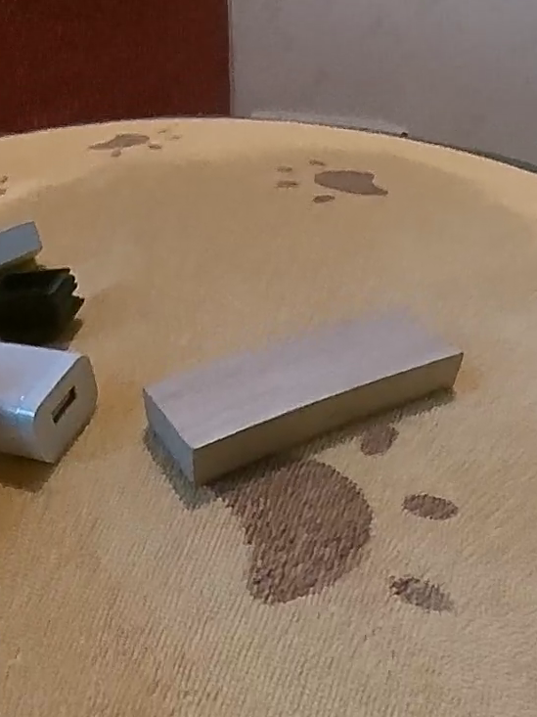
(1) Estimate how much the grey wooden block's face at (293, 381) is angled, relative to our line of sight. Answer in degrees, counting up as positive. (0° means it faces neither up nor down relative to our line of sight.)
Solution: 50
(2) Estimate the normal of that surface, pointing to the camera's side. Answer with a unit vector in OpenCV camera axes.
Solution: x=0.02, y=-0.78, z=-0.62
